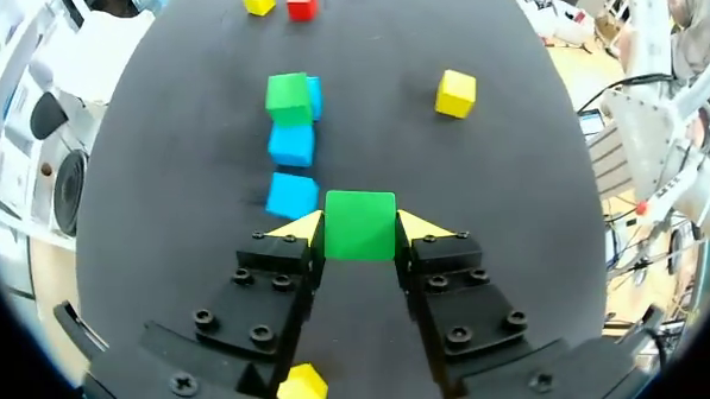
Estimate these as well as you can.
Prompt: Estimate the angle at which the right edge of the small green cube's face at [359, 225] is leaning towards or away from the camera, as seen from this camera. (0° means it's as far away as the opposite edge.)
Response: 1° towards

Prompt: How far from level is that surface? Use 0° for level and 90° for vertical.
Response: 3°

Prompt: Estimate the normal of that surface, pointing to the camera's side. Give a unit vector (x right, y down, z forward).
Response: (-0.04, -0.20, -0.98)

